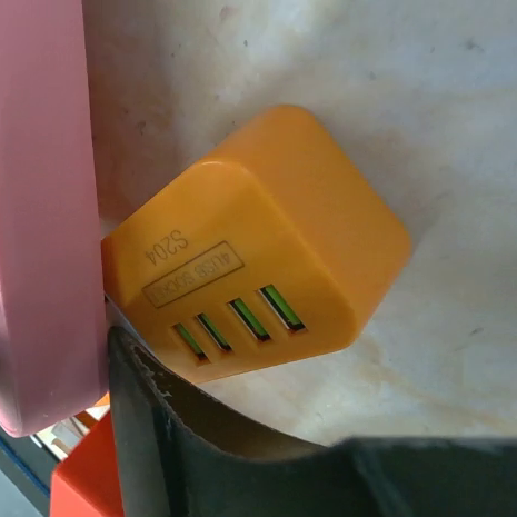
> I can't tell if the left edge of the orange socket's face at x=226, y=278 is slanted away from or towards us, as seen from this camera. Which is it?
Away from us
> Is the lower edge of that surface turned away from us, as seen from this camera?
Yes
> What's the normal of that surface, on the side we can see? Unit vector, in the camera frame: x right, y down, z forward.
x=-0.42, y=0.48, z=-0.77
